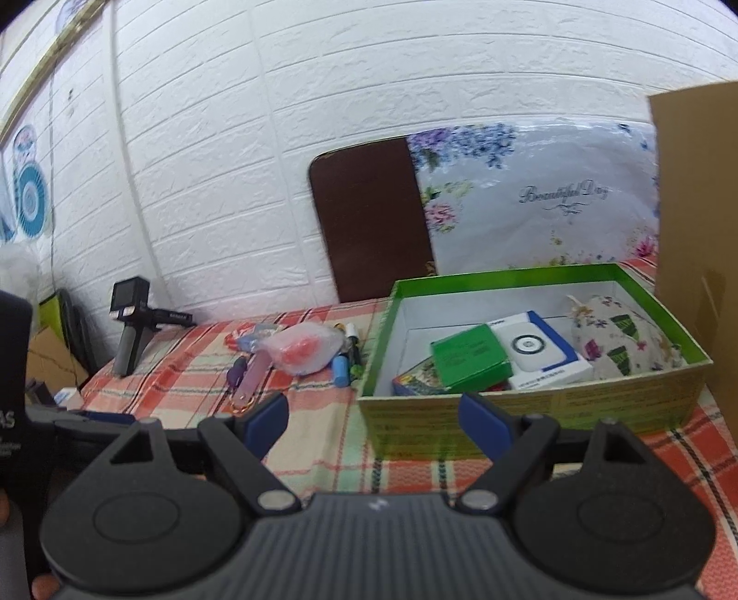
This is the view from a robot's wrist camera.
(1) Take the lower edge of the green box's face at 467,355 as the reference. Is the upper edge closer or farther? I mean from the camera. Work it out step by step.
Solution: Normal (right, down, forward): (-0.44, -0.81, -0.39)
Result: farther
